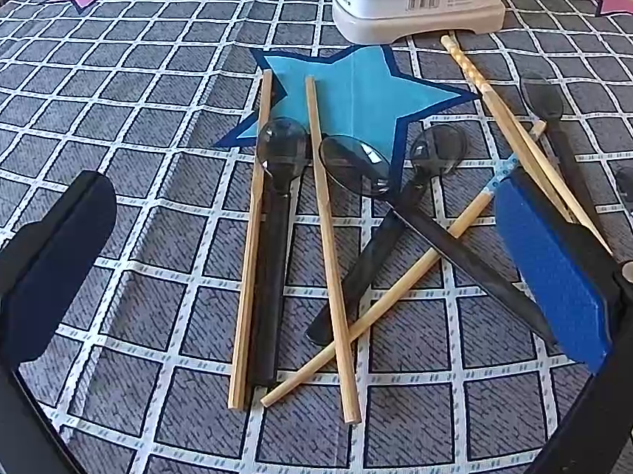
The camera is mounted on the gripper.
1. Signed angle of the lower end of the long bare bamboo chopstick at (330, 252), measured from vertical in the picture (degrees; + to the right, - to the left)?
7
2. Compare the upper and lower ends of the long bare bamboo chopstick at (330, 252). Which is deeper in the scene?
the upper end
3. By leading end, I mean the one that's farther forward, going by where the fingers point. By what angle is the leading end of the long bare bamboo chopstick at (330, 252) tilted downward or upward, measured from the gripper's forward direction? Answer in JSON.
{"direction": "up", "degrees": 13}
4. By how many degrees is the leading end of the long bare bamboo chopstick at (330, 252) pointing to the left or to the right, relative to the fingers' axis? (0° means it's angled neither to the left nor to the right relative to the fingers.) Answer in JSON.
{"direction": "left", "degrees": 3}
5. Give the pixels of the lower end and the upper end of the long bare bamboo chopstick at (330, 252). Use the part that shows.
(352, 424) and (307, 77)
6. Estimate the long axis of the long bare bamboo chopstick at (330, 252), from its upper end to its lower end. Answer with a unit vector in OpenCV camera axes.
(0.08, 0.79, -0.61)
